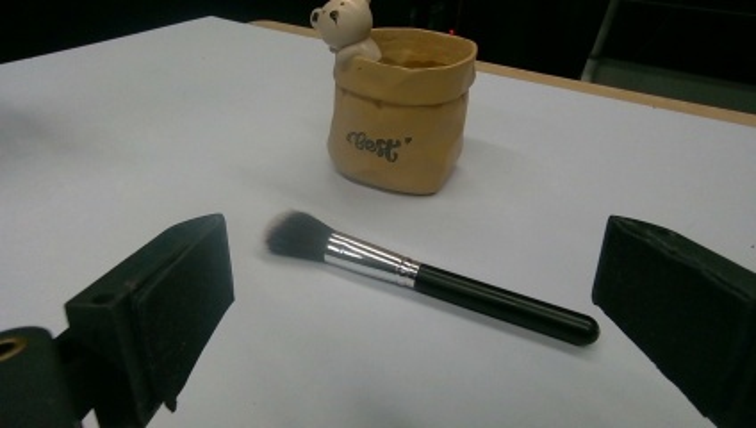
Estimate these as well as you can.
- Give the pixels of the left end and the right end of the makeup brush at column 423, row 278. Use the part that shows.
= column 269, row 226 and column 597, row 336
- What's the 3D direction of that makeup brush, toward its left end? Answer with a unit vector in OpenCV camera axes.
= (-0.91, -0.27, 0.31)
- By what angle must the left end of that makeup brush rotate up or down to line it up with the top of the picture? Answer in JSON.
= {"turn": "down", "degrees": 19}
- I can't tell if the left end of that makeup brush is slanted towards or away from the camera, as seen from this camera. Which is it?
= Away
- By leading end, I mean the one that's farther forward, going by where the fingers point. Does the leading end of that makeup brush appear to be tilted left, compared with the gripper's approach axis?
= Yes
